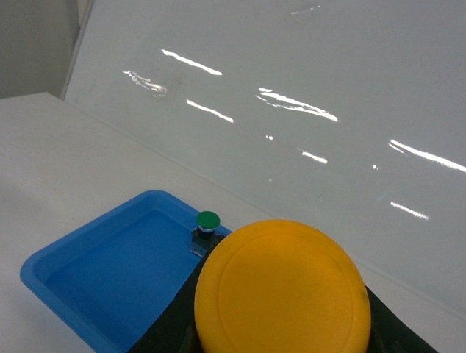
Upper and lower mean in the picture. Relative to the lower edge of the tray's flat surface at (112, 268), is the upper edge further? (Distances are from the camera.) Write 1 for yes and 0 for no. 1
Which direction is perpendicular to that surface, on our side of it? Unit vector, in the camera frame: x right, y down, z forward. [0.19, -0.82, -0.54]
